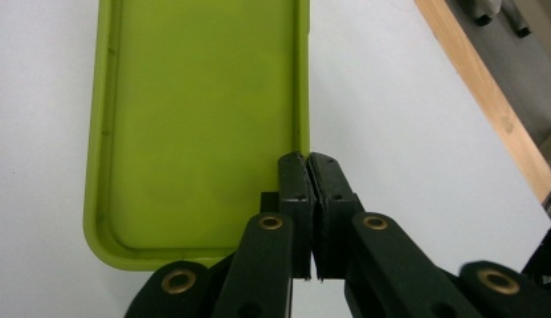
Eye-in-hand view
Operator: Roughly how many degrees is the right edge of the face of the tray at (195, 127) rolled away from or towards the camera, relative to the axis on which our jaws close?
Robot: Away by 6 degrees
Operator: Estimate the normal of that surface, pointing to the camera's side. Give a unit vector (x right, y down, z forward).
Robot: [0.10, -0.07, -0.99]
